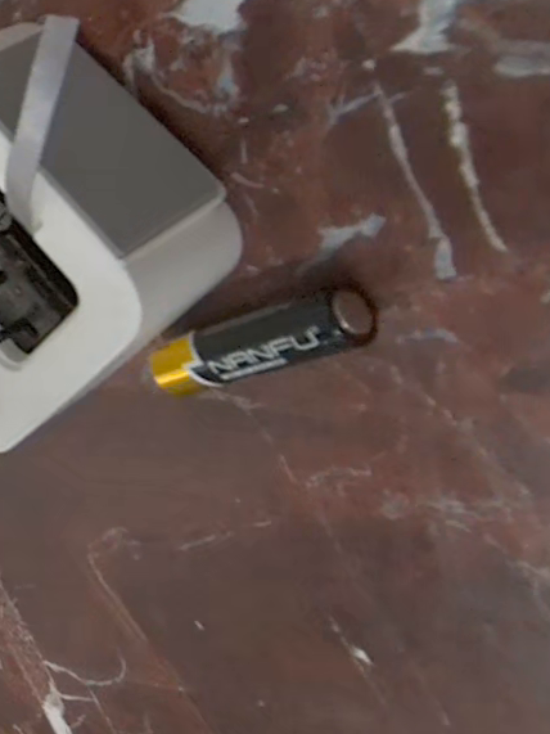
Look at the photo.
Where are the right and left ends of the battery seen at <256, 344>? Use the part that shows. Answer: <374, 309> and <152, 374>
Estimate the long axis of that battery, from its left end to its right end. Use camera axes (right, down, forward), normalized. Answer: x=0.76, y=-0.26, z=-0.60
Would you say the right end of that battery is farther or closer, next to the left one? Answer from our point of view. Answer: Closer.
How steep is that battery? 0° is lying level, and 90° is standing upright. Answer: 1°.
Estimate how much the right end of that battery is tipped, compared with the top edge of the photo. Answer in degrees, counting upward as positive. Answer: 16
